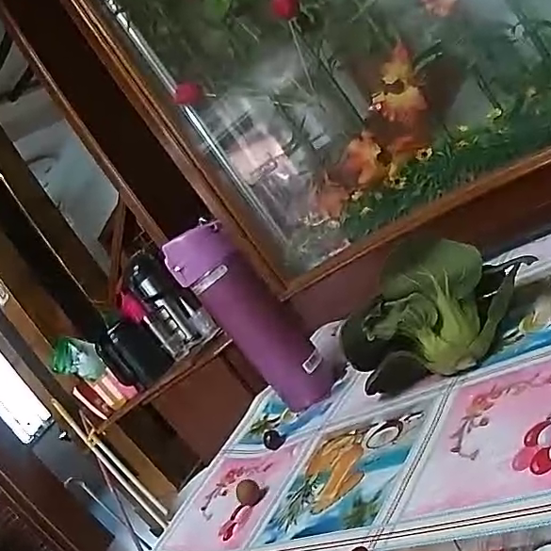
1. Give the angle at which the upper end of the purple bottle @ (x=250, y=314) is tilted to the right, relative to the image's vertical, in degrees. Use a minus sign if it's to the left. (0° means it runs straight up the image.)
-39
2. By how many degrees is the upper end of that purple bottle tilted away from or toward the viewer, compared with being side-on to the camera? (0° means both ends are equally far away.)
7 degrees toward
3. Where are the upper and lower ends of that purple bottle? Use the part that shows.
(x=181, y=229) and (x=321, y=399)
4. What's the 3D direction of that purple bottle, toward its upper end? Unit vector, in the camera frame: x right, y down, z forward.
x=-0.62, y=-0.78, z=-0.09
